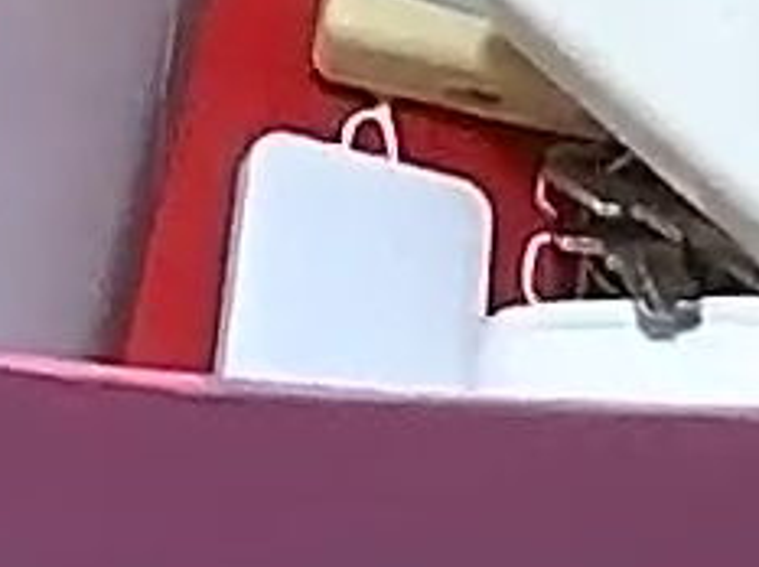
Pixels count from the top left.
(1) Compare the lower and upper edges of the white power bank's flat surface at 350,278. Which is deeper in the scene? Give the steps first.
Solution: Normal (right, down, forward): [0.27, -0.56, -0.78]
Result: Upper.
